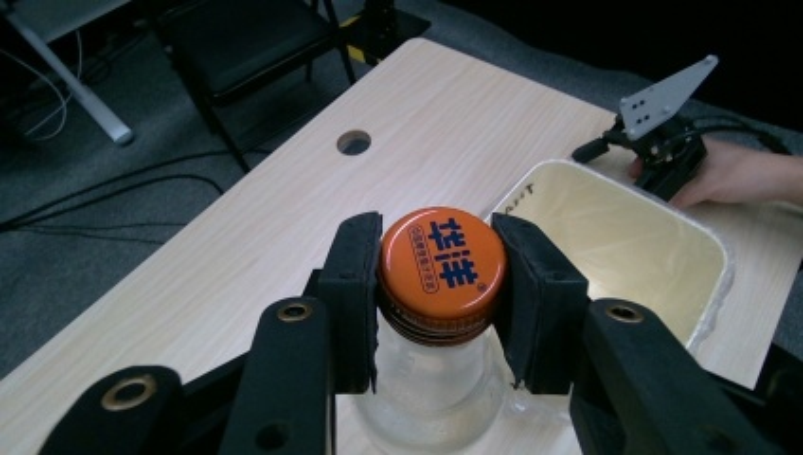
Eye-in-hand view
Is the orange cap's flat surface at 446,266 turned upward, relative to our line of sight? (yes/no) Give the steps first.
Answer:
Normal (right, down, forward): x=-0.01, y=-0.57, z=-0.82
Result: Yes.
